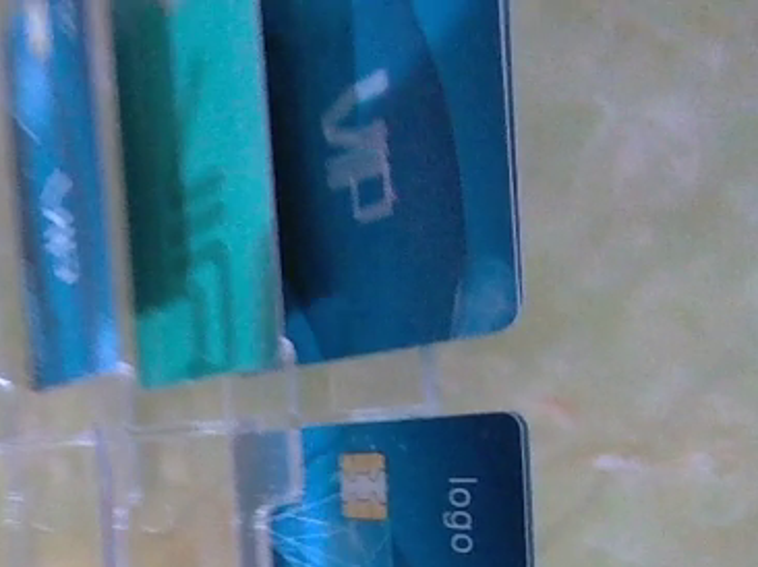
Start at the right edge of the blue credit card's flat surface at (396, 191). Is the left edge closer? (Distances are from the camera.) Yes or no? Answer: no
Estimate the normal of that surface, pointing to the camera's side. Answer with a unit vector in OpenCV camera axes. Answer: x=-0.50, y=-0.07, z=-0.86
